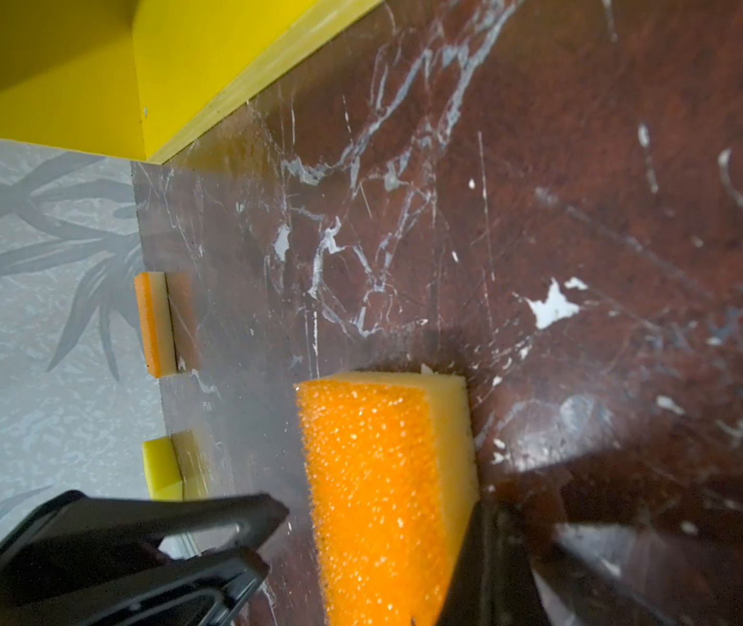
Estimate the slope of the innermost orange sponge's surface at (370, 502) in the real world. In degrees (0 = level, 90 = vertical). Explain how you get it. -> Normal (right, down, forward): [-0.83, 0.04, -0.55]
Up: [-0.85, 0.10, -0.51]
Result: 4°.
